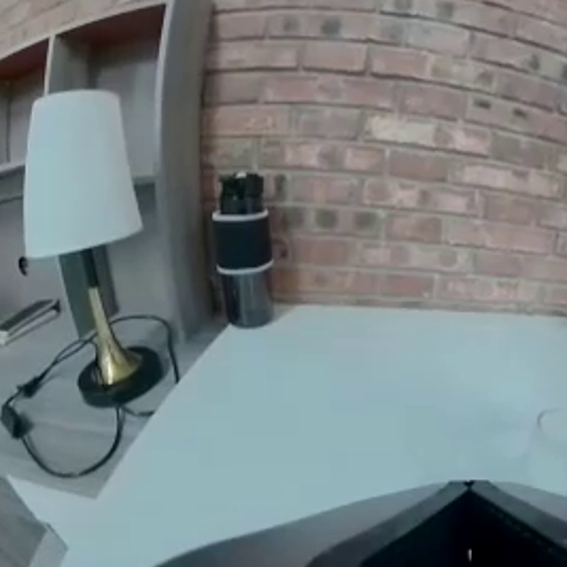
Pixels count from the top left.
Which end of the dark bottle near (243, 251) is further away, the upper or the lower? Lower
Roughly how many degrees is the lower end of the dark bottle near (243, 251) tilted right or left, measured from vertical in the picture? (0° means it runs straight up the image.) Right by 2 deg
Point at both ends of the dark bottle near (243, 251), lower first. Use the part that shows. (249, 327) and (243, 172)
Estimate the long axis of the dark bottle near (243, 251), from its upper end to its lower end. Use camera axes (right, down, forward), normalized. (0.03, 0.95, 0.30)
